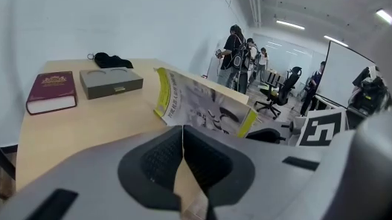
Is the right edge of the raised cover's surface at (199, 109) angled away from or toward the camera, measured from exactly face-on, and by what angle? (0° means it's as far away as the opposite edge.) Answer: toward by 36°
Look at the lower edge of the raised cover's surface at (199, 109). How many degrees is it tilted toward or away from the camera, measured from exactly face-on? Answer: away by 21°
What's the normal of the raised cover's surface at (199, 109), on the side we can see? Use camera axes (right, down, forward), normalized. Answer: x=-0.58, y=0.29, z=-0.76
